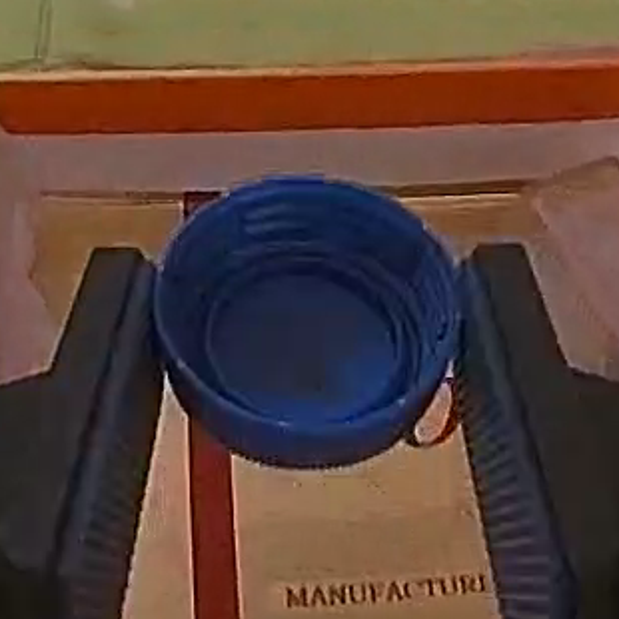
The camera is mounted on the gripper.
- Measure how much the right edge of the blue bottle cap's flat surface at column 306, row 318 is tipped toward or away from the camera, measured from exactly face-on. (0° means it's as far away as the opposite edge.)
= 6 degrees away
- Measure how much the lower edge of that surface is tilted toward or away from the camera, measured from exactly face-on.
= 11 degrees toward
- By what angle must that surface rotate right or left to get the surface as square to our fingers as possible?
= turn it 8 degrees left
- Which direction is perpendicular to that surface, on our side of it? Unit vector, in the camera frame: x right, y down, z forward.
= (0.11, -0.20, -0.97)
